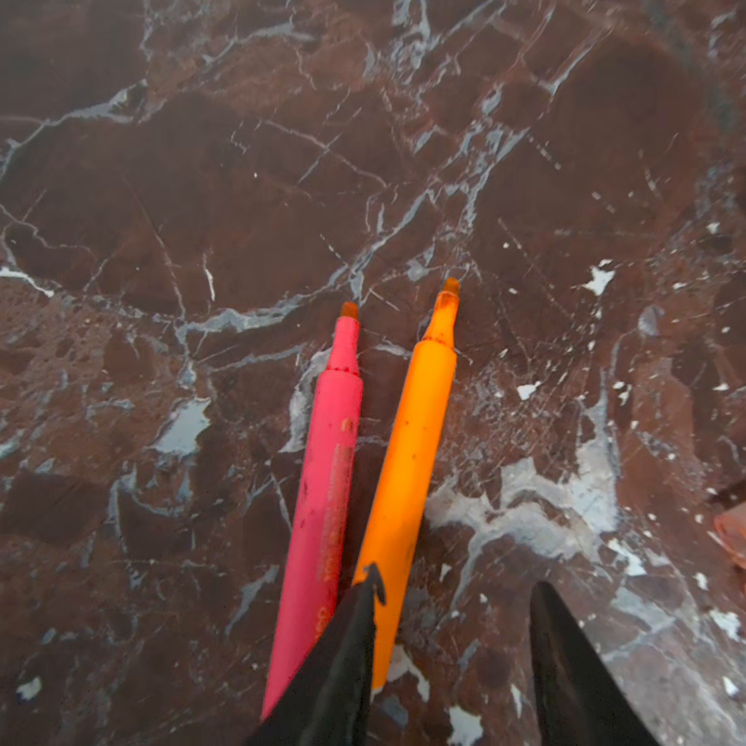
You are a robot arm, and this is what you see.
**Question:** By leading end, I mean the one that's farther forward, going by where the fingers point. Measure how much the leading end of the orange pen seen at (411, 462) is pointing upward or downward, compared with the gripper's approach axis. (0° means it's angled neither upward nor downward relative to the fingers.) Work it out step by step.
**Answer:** Ends: upper (448, 277); lower (365, 687)
Axis, lower to upper (right, down, forward): [0.24, -0.94, 0.24]
Fingers: [0.15, -0.47, 0.87]
Result: 46 degrees up.

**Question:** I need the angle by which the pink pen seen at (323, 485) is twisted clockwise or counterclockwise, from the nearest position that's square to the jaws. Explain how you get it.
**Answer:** Ends: upper (352, 302); lower (287, 718)
Axis, lower to upper (right, down, forward): [0.13, -0.95, 0.27]
Fingers: [0.15, -0.47, 0.87]
Result: 7 degrees CW.

